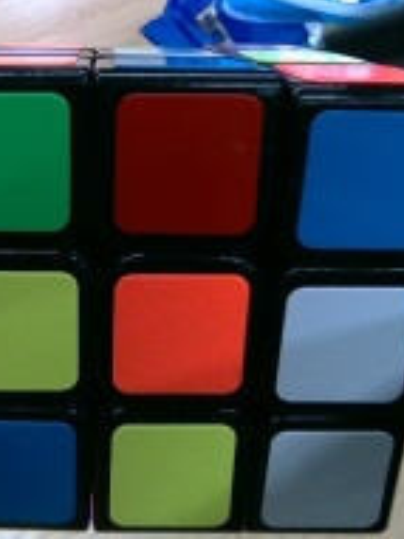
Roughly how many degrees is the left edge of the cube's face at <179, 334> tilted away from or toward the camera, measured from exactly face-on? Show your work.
Normal (right, down, forward): x=0.14, y=0.35, z=-0.93
Result: Toward by 6 deg

